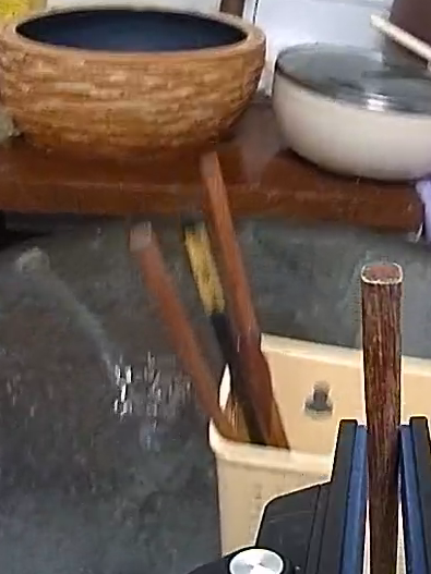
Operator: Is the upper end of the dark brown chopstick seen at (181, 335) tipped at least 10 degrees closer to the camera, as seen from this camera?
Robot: Yes
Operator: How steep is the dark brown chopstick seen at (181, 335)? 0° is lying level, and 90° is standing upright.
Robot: 67 degrees
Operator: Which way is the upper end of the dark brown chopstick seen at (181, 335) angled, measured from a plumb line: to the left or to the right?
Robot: Left
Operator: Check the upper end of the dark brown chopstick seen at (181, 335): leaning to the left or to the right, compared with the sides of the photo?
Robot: Left
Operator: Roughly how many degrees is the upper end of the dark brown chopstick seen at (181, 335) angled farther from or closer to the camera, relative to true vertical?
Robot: Farther by 6 degrees
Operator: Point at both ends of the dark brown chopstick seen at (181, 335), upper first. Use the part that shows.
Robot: (135, 226) and (231, 443)
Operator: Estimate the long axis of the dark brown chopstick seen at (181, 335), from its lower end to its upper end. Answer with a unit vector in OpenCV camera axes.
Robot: x=-0.33, y=-0.84, z=-0.43
